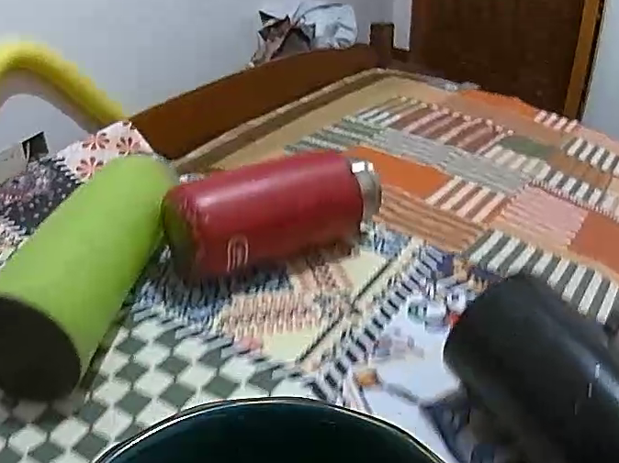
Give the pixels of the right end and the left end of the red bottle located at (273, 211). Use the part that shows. (380, 184) and (167, 244)
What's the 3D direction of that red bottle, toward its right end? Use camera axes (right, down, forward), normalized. (0.85, -0.26, 0.46)
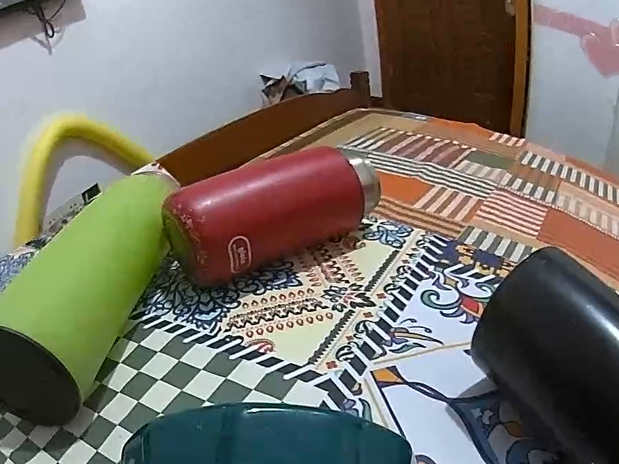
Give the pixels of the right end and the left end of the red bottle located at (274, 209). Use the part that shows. (377, 176) and (173, 251)
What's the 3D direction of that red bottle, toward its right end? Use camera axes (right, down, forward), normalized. (0.83, -0.34, 0.44)
